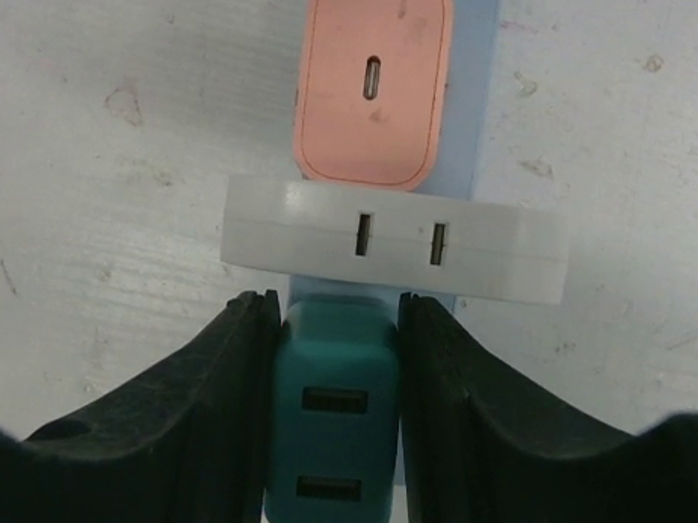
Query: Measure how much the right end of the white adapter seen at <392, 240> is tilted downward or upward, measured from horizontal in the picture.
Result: 7° downward.
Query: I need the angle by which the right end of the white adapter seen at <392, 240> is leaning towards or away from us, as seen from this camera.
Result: 4° away from us.
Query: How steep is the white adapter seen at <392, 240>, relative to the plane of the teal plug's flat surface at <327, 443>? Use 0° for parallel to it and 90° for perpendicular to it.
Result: 1°.
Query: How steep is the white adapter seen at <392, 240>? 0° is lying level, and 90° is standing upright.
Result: 0°.
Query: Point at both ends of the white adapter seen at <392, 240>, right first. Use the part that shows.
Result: <568, 261> and <222, 220>
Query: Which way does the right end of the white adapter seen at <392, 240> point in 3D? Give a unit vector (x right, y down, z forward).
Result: x=0.99, y=0.12, z=0.00
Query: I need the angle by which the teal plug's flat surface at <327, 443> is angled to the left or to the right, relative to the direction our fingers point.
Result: 1° to the left.
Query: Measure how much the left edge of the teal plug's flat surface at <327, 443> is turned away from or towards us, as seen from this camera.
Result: 3° away from us.
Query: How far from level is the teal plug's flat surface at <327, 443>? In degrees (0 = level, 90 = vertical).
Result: 2°.
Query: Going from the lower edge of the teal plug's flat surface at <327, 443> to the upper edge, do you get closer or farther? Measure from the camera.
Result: Closer.
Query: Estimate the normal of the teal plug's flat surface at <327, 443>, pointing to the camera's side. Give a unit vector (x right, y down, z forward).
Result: x=-0.01, y=0.19, z=-0.98
